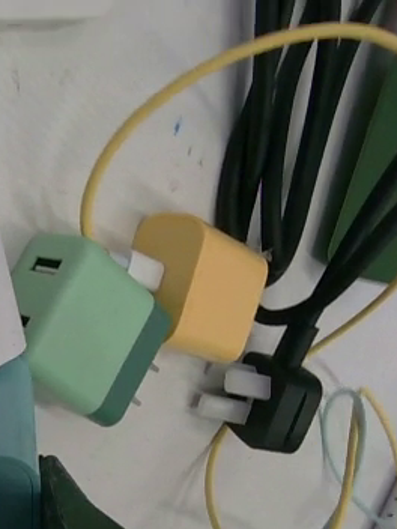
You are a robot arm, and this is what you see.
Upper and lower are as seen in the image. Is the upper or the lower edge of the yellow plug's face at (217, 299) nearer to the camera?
The upper edge
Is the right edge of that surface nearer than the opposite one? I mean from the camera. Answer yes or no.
No
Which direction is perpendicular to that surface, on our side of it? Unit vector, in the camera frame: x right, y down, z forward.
x=0.79, y=0.11, z=-0.60
